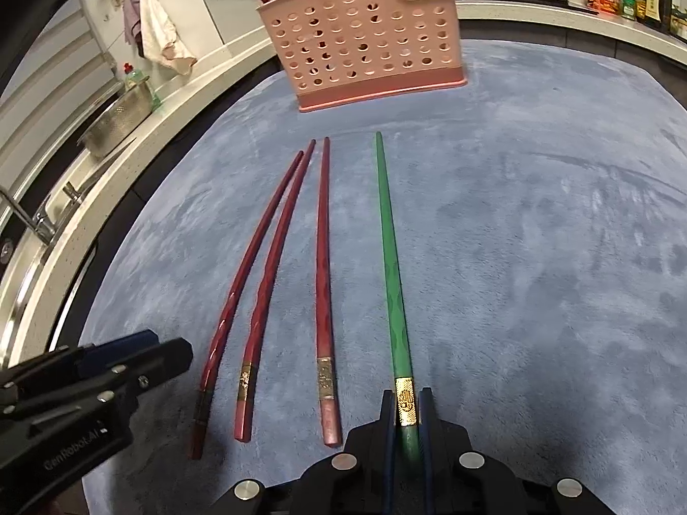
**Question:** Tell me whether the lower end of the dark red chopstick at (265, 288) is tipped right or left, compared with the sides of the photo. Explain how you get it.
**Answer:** Ends: lower (241, 441); upper (314, 139)
Result: left

